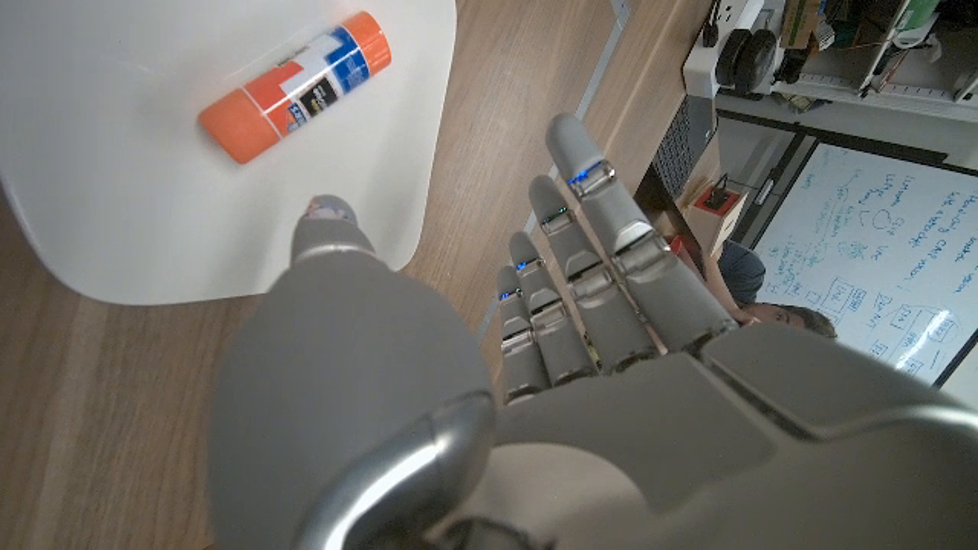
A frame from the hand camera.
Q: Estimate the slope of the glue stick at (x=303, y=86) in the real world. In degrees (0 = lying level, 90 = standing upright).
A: 2 degrees
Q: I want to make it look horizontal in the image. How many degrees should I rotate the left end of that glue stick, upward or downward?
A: turn it 36 degrees up
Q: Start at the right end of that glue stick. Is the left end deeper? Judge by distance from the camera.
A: no
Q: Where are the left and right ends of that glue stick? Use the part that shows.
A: (x=220, y=145) and (x=381, y=30)
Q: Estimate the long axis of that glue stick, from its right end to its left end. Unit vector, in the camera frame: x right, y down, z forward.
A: [-0.70, 0.66, -0.26]
